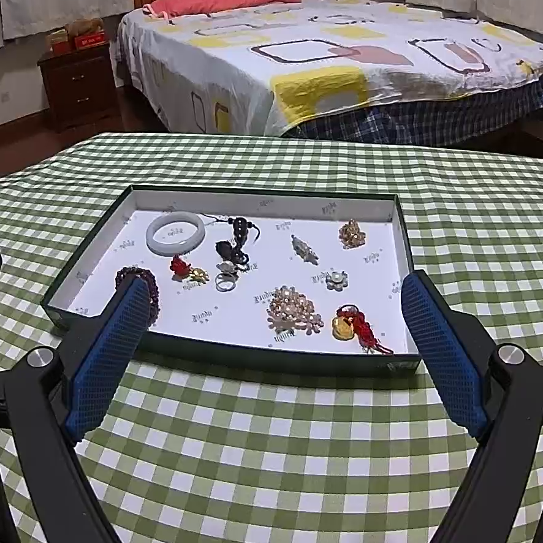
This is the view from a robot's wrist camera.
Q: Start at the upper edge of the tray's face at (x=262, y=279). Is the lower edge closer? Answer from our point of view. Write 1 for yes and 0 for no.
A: 1
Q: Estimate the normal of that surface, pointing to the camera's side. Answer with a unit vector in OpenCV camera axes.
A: x=-0.06, y=-0.70, z=-0.71
